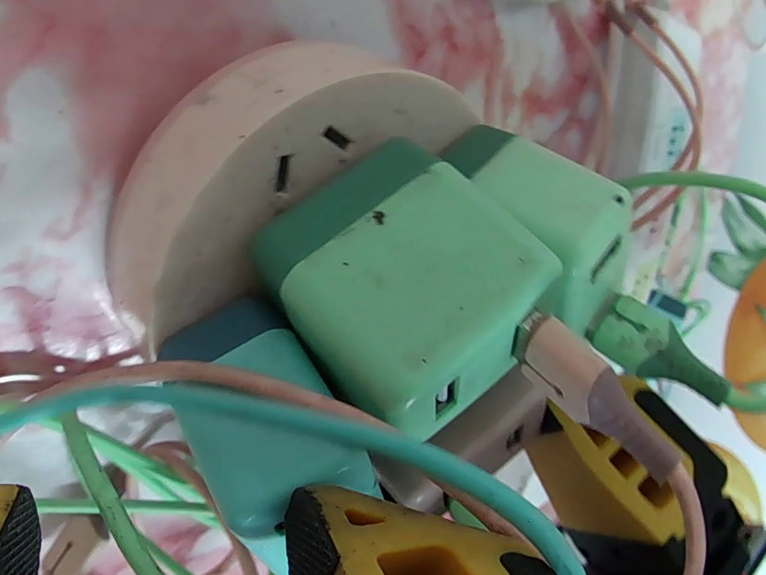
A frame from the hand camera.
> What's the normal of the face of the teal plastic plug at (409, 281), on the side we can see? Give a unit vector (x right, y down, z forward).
[-0.02, -0.51, -0.86]
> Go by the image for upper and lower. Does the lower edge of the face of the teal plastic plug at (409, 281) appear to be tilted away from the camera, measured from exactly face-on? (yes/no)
no
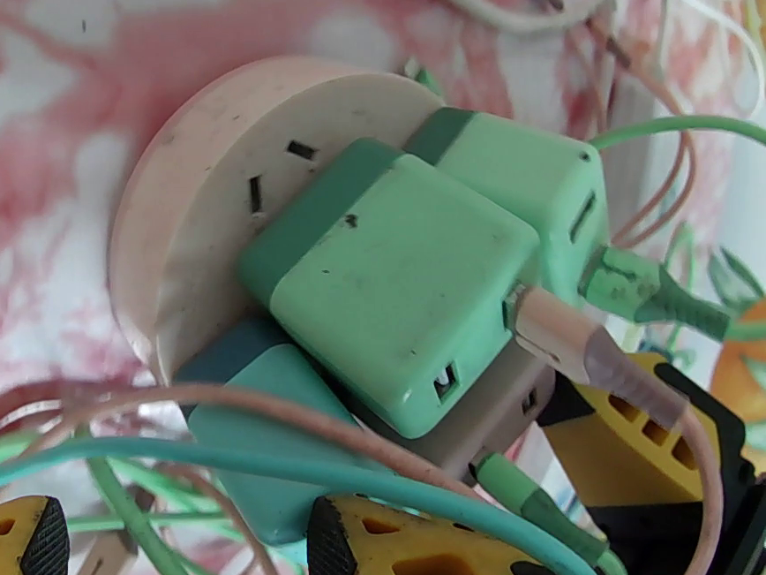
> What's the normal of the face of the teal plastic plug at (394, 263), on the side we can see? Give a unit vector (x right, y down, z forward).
[-0.15, -0.48, -0.87]
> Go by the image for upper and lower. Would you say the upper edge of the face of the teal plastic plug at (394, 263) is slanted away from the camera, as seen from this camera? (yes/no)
yes
